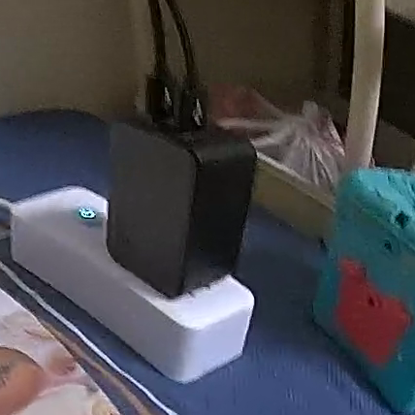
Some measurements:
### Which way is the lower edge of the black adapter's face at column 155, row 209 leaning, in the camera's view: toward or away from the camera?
away

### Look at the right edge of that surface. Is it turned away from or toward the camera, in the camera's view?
toward

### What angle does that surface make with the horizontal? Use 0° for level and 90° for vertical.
86 degrees

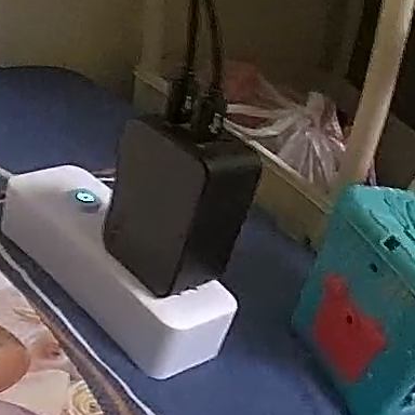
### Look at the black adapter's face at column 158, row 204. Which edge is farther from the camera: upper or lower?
lower

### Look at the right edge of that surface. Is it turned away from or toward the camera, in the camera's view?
toward

